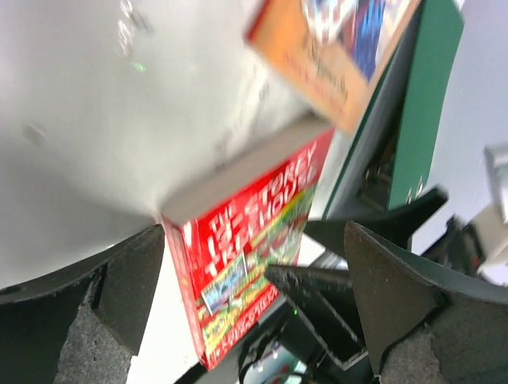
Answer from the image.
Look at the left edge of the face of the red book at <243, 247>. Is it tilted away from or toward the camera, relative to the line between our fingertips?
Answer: Toward
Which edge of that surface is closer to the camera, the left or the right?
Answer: Left
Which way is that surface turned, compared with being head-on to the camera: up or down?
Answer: Down
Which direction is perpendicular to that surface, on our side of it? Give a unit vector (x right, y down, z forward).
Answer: x=0.74, y=0.47, z=-0.48
